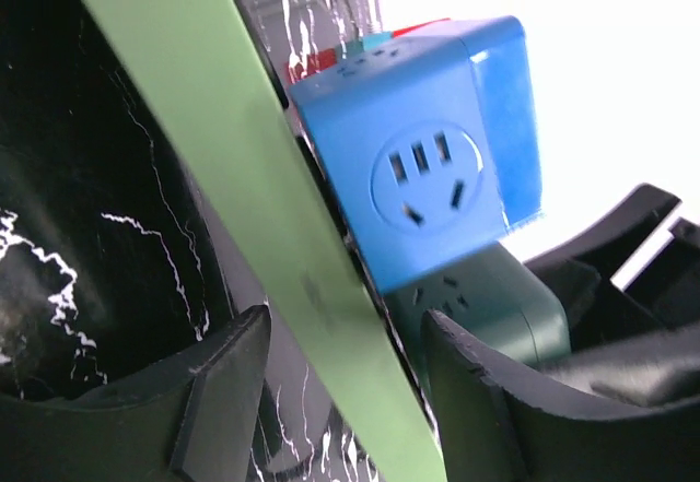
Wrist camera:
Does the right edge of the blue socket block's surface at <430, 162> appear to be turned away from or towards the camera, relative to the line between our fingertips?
Away
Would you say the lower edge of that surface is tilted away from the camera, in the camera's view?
Yes
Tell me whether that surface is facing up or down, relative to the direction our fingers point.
Up
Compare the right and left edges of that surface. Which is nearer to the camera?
Left
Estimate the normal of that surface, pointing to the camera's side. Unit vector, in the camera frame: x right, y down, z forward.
[0.17, 0.45, -0.88]
